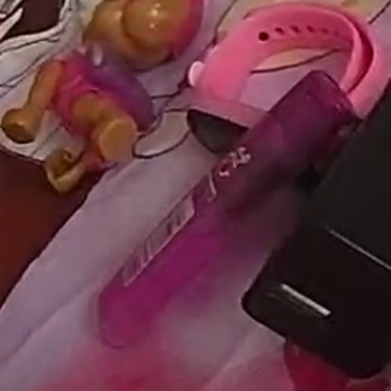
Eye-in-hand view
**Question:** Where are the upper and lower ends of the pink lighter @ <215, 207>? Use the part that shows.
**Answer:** <336, 82> and <100, 337>

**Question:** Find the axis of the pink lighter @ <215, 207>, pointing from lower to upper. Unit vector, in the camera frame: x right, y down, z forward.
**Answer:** (0.64, -0.68, -0.36)

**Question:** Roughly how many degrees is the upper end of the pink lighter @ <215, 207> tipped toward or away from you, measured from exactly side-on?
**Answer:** toward me by 22°

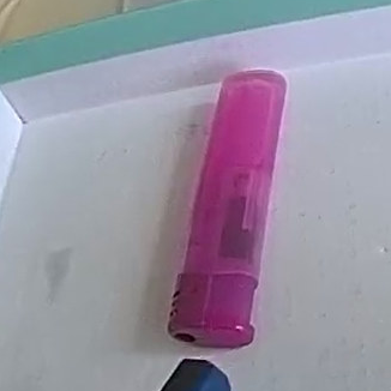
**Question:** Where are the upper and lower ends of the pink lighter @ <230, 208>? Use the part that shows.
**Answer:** <259, 68> and <208, 348>

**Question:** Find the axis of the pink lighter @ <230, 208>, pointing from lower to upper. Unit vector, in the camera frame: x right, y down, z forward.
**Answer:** (0.18, -0.80, 0.58)

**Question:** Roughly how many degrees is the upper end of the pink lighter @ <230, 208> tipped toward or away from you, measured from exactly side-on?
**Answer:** away from me by 36°

